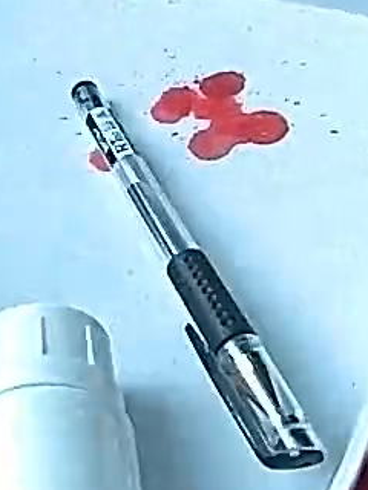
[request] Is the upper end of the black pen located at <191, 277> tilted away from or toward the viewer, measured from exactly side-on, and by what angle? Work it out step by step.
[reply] Ends: upper <81, 80>; lower <302, 473>
Axis, lower to upper (right, down, forward): (-0.39, -0.69, 0.61)
Result: 38 degrees away
